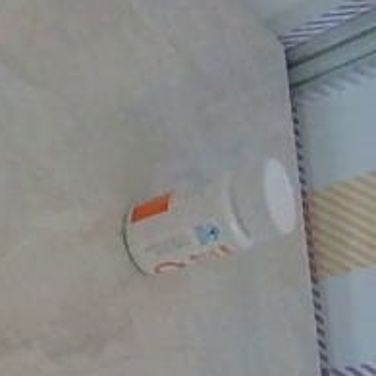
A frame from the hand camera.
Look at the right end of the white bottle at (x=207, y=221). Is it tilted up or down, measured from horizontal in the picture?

Up

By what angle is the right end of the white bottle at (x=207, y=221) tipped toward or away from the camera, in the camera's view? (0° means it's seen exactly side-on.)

Toward the camera by 21°

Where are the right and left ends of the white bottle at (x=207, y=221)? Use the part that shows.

(x=294, y=195) and (x=126, y=246)

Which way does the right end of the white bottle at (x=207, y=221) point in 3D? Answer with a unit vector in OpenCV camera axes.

(0.89, -0.27, -0.37)

